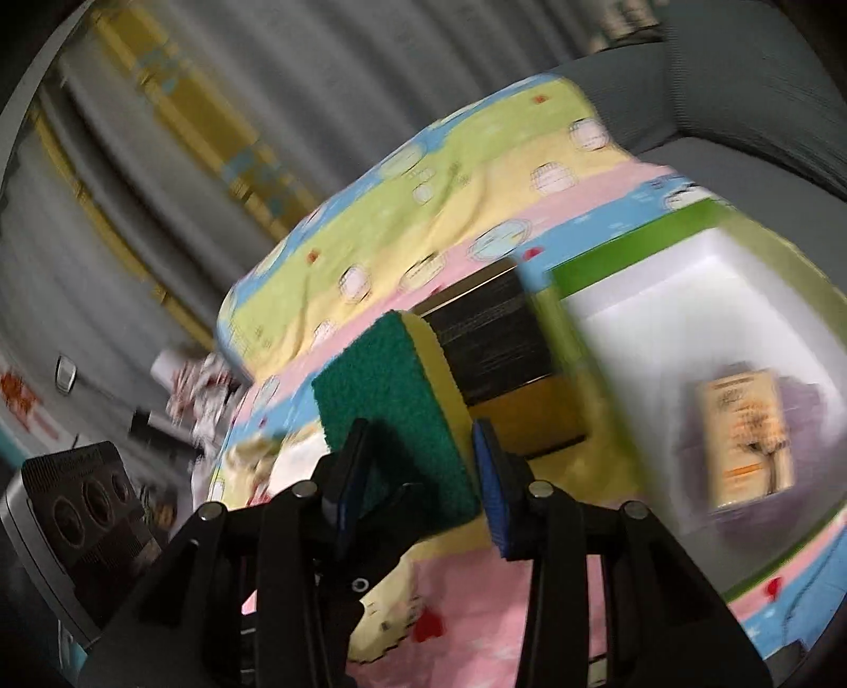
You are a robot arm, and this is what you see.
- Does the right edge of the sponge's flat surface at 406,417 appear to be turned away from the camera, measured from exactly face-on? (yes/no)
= no
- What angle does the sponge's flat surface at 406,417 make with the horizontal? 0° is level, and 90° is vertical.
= 31 degrees
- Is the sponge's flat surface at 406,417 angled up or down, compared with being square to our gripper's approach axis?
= up
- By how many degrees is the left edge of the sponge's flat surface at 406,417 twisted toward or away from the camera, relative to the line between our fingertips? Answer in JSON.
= {"direction": "away", "degrees": 35}
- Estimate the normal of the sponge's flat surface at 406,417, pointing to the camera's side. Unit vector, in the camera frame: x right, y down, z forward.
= [-0.58, -0.18, -0.80]
